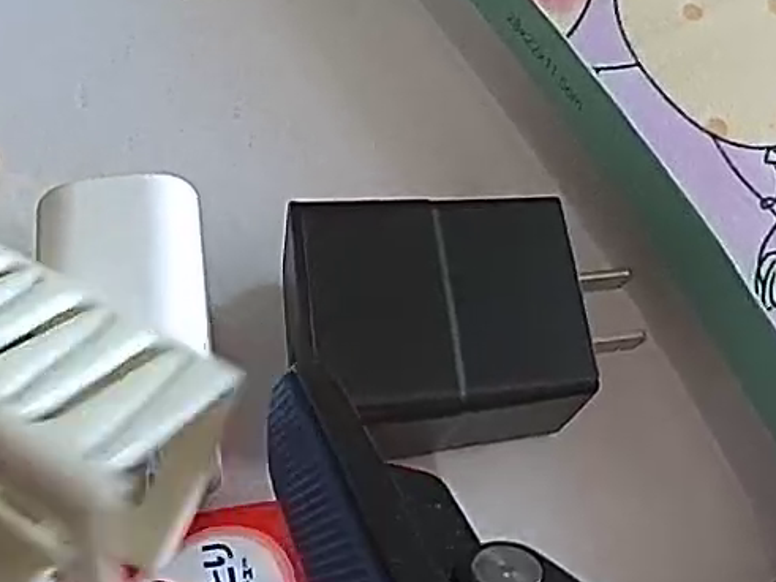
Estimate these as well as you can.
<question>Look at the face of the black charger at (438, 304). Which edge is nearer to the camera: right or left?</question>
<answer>The left edge.</answer>
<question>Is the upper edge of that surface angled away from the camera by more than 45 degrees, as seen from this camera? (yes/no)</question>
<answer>No.</answer>
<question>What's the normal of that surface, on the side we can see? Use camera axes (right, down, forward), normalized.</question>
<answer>x=0.18, y=-0.42, z=-0.89</answer>
